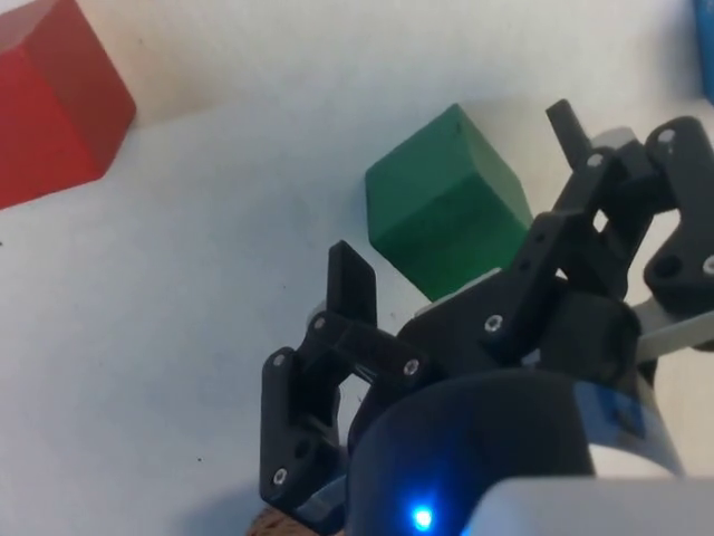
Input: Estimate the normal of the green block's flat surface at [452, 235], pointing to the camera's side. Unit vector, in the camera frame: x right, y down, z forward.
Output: x=-0.03, y=0.63, z=-0.78
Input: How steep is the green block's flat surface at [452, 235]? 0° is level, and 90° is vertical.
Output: 4°
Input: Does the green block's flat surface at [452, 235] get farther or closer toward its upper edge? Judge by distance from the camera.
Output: closer
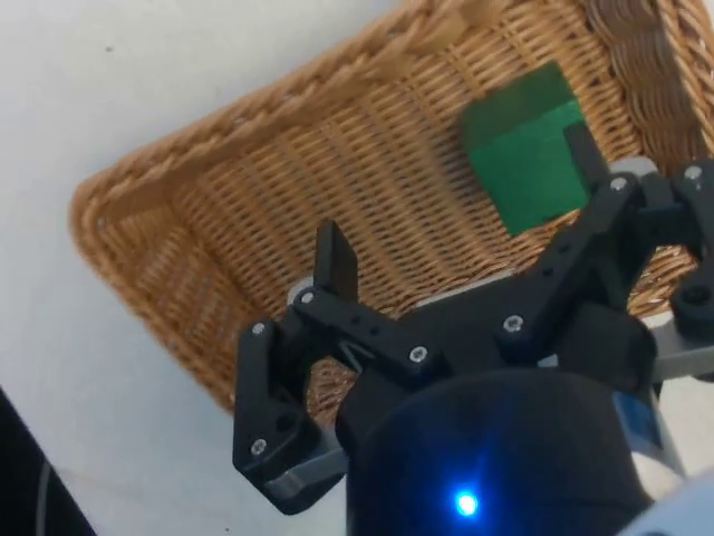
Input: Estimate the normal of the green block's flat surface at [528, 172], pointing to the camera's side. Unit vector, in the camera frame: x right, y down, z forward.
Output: x=-0.24, y=0.56, z=-0.79
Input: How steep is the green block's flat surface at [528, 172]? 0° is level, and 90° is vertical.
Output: 7°
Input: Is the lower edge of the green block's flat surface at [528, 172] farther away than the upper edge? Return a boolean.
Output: true
